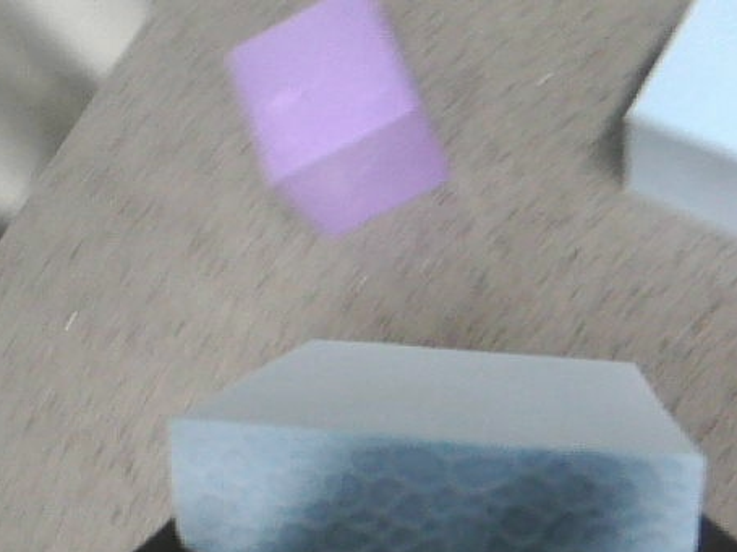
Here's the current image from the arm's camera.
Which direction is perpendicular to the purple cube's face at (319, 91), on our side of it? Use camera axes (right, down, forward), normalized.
x=-0.31, y=-0.31, z=-0.90

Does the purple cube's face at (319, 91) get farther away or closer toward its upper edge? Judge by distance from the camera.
Farther away.

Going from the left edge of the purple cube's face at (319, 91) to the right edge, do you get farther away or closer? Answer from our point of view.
Closer.

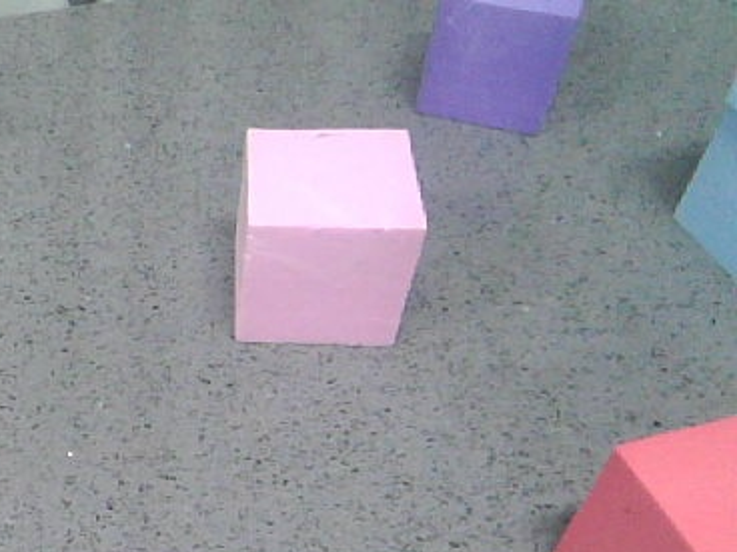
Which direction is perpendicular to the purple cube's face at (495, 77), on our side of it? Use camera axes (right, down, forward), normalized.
x=-0.24, y=0.62, z=-0.75

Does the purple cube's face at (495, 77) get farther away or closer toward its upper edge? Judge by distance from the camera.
Closer.

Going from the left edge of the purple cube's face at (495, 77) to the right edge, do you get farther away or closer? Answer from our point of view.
Closer.

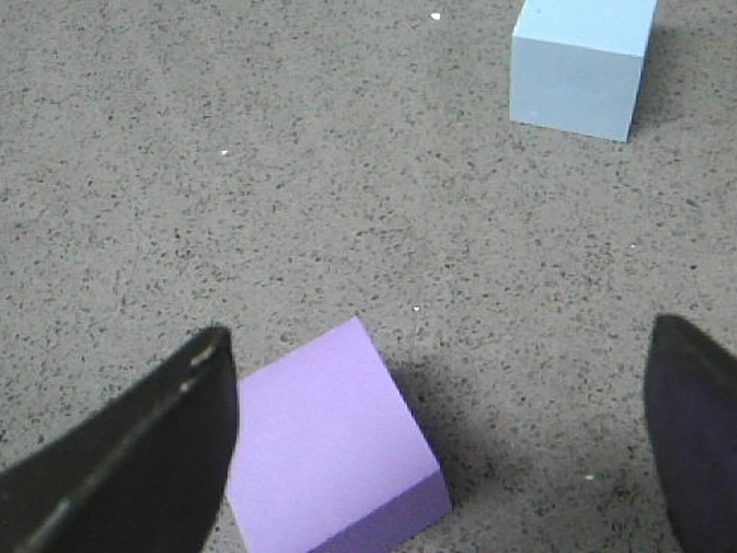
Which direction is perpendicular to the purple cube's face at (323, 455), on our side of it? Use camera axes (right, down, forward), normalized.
x=-0.15, y=-0.44, z=-0.88

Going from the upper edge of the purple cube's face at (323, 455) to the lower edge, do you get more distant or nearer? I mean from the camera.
Nearer.

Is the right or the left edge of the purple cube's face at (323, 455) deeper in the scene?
The left edge.

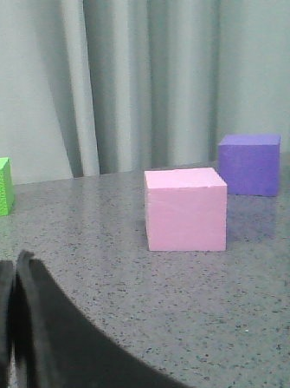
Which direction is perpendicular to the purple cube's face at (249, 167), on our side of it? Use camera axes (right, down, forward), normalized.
x=-0.29, y=0.29, z=-0.91

